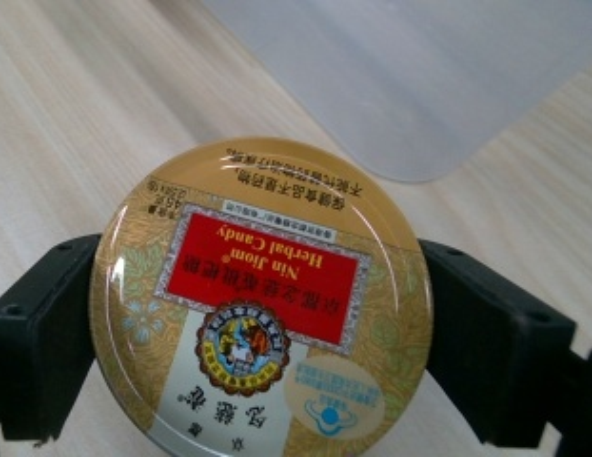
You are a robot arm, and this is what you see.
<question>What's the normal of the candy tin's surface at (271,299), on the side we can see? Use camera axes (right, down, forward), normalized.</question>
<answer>x=0.19, y=-0.20, z=-0.96</answer>
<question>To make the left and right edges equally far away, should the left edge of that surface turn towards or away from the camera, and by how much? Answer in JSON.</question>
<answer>{"turn": "away", "degrees": 8}</answer>
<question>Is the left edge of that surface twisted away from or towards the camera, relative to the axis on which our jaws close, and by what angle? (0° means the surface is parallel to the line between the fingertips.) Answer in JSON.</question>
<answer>{"direction": "away", "degrees": 1}</answer>
